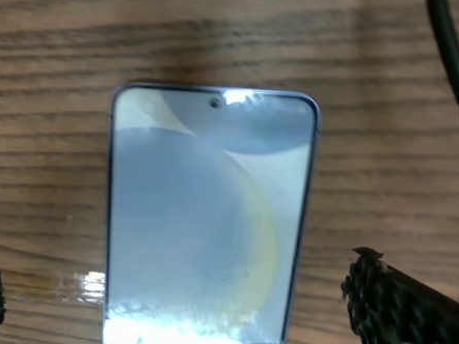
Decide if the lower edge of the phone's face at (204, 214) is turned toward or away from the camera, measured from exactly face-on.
Away

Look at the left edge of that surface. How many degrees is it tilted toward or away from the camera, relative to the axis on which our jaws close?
Away by 4 deg

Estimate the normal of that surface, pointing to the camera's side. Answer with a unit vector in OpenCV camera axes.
[0.11, 0.26, -0.96]

